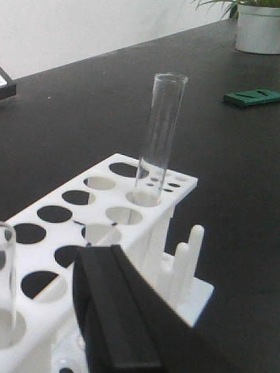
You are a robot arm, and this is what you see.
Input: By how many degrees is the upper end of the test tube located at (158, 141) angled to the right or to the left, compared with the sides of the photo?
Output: 12° to the right
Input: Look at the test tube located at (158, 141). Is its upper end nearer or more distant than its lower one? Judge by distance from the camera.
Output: nearer
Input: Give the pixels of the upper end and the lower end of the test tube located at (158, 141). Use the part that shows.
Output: (172, 73) and (144, 206)
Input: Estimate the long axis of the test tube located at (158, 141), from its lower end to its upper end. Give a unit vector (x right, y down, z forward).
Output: [0.16, -0.85, -0.50]
